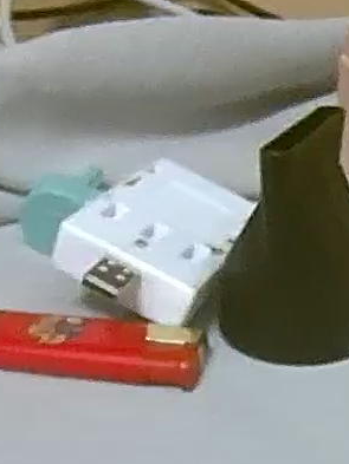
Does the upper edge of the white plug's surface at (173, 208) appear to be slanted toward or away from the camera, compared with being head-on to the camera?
Away
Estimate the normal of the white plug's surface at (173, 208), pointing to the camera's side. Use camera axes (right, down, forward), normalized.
x=0.32, y=-0.82, z=-0.48
